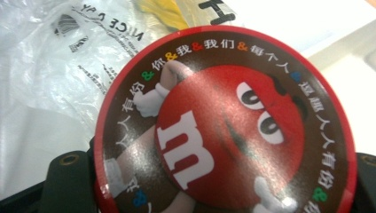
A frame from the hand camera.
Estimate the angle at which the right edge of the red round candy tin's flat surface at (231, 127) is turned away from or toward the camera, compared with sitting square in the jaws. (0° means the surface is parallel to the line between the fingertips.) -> 0 degrees
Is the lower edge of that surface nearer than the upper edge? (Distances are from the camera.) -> yes
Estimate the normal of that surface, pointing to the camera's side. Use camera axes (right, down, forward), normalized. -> [0.01, -0.29, -0.96]
